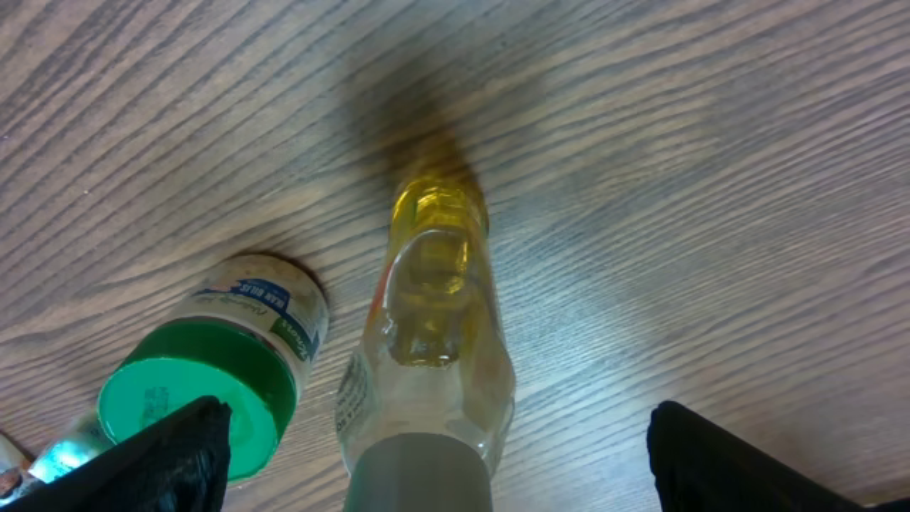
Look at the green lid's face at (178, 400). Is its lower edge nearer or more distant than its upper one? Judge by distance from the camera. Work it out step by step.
Normal (right, down, forward): x=0.00, y=0.39, z=-0.92
Result: more distant

